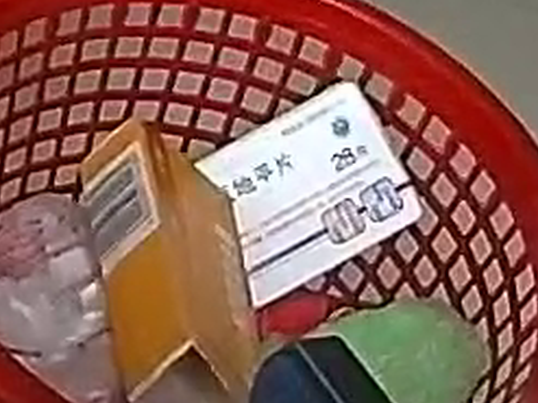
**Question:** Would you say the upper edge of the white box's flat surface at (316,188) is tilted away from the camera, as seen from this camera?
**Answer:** Yes.

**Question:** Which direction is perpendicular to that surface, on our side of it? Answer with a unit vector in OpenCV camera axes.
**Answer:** x=0.09, y=-0.18, z=-0.98

